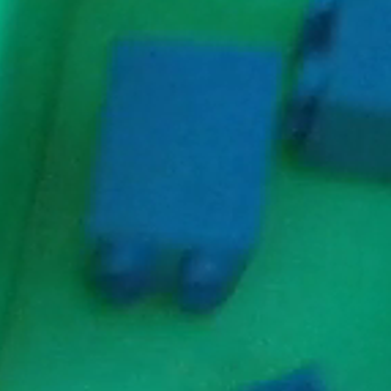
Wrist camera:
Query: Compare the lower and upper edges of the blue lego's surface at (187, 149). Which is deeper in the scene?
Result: Upper
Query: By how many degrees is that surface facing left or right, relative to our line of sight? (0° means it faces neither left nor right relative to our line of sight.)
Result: 6 degrees right
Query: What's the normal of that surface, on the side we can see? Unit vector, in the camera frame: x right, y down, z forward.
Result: [0.10, -0.38, -0.92]
